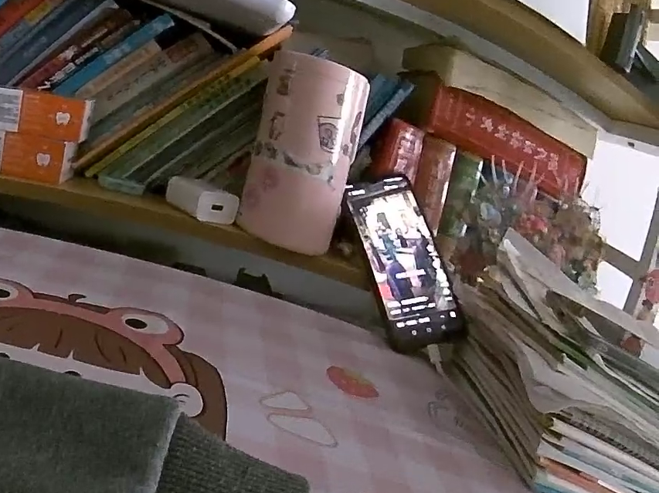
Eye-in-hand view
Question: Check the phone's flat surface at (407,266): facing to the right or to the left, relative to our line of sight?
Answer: To the right

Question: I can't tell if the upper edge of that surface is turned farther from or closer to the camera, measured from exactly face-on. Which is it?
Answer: Farther from the camera

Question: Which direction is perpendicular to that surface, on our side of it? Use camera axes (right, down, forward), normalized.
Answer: x=0.11, y=-0.47, z=-0.87

